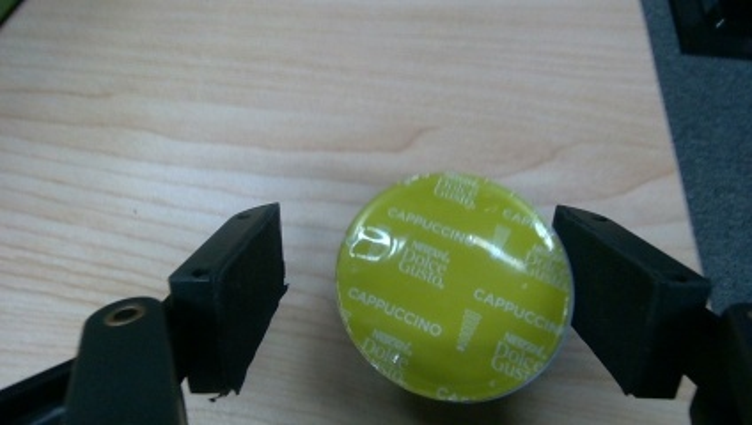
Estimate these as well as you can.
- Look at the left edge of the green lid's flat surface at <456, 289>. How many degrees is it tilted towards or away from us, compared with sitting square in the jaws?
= 6 degrees away
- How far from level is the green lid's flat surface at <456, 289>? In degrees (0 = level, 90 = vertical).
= 16 degrees
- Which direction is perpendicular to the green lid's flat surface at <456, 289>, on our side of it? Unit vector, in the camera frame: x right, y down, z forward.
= (-0.10, -0.19, -0.98)
